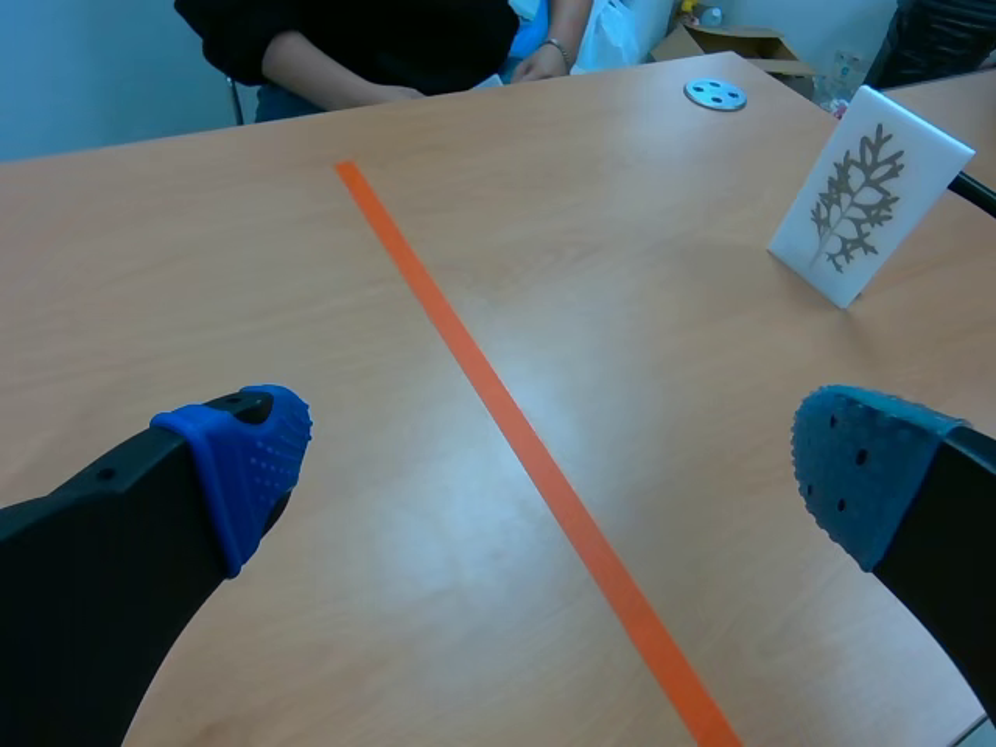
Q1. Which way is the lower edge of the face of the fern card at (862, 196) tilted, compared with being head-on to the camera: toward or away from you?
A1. away

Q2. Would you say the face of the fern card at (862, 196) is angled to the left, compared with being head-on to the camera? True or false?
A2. true

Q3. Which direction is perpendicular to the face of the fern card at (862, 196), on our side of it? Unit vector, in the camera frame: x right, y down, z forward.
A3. [-0.84, 0.33, -0.42]

